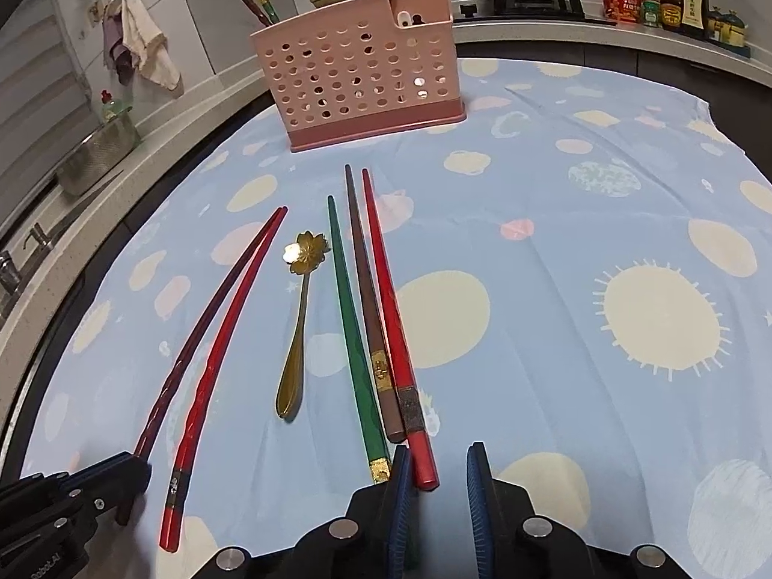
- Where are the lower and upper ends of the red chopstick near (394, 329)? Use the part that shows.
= (429, 490) and (364, 169)
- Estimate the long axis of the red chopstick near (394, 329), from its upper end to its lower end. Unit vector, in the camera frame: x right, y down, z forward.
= [0.13, 0.66, -0.74]
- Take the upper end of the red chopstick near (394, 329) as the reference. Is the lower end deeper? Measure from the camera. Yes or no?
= no
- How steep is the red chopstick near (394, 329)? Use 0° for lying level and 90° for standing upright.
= 1 degree
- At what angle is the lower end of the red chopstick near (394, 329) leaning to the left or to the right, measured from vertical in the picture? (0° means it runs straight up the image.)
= 11 degrees right
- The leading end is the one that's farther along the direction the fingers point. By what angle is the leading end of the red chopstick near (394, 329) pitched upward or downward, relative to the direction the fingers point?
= 40 degrees up
